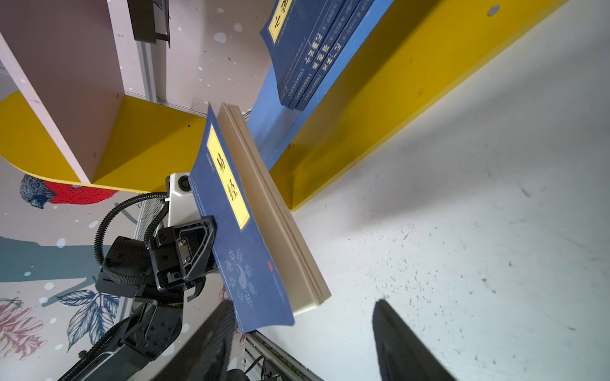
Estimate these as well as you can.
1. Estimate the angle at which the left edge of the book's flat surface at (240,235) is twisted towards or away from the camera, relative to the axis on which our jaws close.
46° away.
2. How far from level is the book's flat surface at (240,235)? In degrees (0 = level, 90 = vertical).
22°.
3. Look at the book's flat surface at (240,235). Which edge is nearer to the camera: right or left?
Right.
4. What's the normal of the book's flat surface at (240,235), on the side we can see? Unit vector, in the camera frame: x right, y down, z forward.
[-0.71, 0.13, -0.69]
